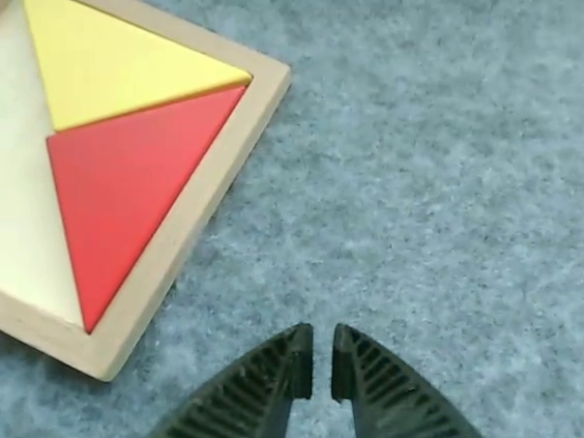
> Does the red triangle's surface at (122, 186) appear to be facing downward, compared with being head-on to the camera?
no
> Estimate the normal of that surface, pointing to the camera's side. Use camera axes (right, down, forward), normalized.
(-0.04, -0.35, -0.94)
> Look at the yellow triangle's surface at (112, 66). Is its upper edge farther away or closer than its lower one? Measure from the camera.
farther away
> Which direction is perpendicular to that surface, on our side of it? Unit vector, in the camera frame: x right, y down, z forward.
(-0.04, -0.36, -0.93)
